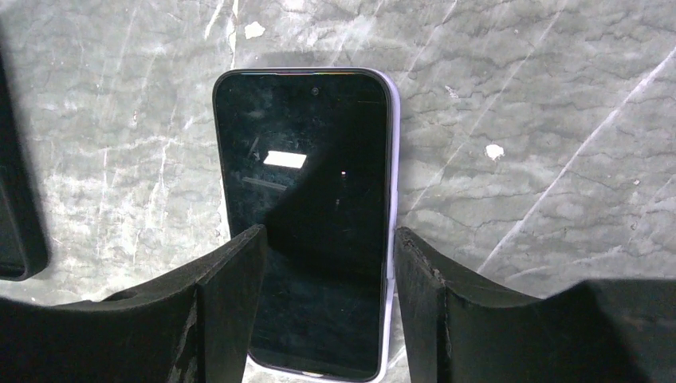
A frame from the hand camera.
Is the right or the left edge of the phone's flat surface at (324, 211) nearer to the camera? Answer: Right
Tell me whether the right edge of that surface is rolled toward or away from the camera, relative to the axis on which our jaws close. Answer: Toward
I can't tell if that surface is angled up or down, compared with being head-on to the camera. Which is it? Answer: Down
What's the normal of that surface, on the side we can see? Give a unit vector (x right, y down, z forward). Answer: (-0.21, 0.33, -0.92)
